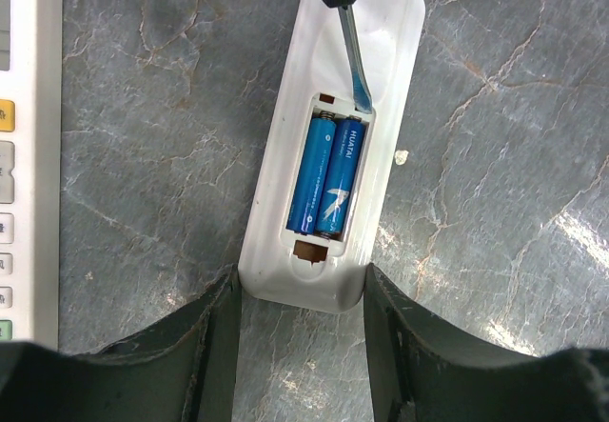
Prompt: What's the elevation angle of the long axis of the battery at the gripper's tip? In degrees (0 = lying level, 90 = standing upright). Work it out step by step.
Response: Ends: upper (325,111); lower (298,232)
Axis, lower to upper (right, down, forward): [0.22, -0.98, 0.03]
Up: [0.17, 0.00, -0.99]
Result: 1°

